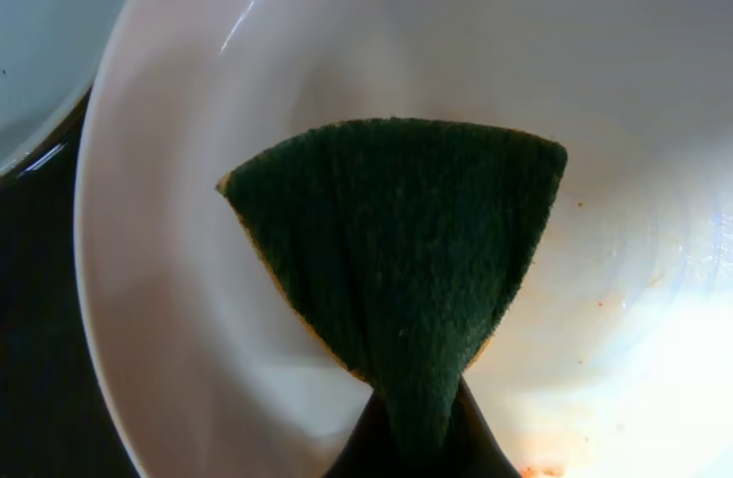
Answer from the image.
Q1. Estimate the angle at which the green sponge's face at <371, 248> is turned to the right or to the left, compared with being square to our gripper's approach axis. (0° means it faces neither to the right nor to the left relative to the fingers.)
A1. 0°.

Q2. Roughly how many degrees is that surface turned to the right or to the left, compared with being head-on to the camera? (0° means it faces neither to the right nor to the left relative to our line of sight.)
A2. 8° left.

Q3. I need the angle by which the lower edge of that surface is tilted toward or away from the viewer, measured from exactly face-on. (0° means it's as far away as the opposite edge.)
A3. 3° away.

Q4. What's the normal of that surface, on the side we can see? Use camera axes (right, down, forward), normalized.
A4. (-0.14, 0.04, -0.99)

